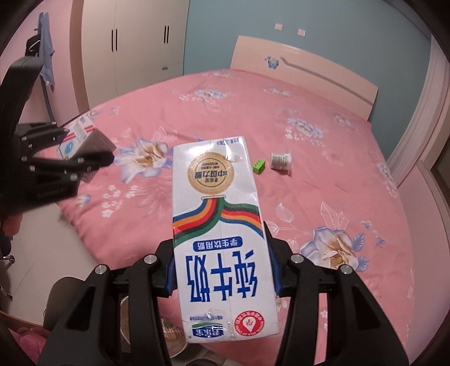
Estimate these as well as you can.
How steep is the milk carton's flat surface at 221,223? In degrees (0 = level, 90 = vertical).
21 deg
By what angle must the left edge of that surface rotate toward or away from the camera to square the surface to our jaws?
Turn it toward the camera by 3 deg
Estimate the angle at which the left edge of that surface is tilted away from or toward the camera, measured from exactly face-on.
Away by 3 deg
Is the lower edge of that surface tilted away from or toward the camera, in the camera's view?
Toward
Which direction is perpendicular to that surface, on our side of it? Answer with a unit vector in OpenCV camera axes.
[-0.03, -0.42, -0.91]
